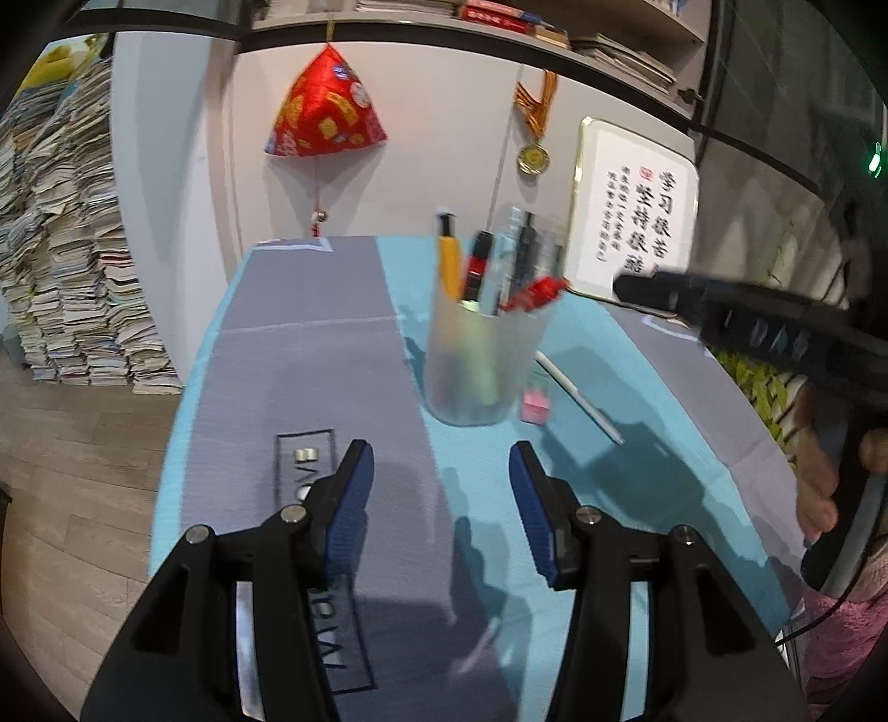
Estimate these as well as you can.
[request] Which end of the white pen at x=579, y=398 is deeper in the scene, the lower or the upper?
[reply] upper
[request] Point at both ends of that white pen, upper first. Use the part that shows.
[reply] x=535, y=352 and x=622, y=445
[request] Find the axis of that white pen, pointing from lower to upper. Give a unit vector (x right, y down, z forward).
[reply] [-0.53, -0.66, 0.53]
